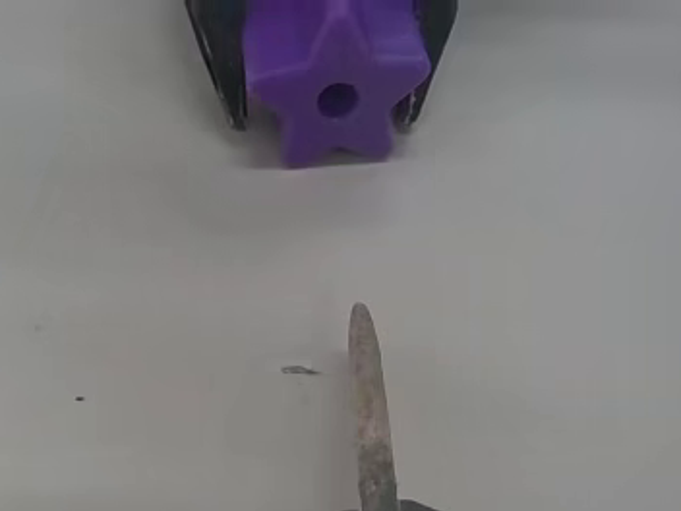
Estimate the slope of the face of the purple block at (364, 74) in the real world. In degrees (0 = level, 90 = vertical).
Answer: 88°.
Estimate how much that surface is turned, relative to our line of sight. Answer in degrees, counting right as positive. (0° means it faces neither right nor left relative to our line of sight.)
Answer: 9
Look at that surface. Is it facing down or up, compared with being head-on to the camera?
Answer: Down.
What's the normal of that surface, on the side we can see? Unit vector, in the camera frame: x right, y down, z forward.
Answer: [0.10, 0.75, -0.66]
